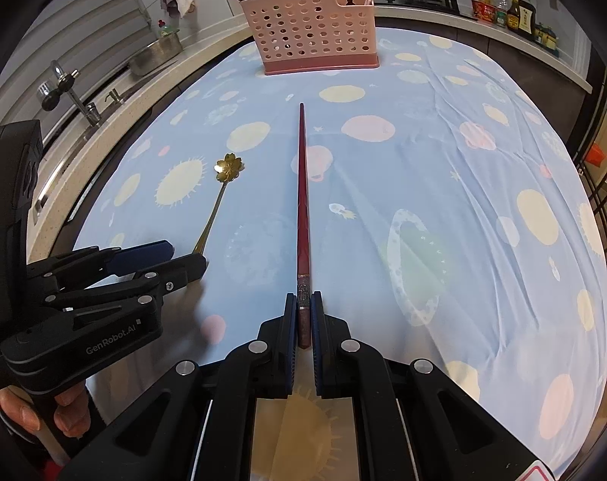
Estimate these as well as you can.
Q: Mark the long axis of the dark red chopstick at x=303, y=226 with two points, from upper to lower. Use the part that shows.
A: x=301, y=103 and x=304, y=349
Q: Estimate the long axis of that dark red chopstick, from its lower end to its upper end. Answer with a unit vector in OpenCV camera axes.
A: [-0.01, -0.86, 0.51]
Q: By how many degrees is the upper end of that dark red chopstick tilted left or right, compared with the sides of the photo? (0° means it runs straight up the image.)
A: 1 degree left
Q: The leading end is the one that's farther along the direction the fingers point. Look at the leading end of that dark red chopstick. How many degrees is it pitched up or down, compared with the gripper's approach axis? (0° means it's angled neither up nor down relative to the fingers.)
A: 45 degrees up
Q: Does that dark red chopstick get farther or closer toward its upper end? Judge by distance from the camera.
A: Farther
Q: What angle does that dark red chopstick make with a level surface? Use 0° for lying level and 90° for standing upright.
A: 2 degrees
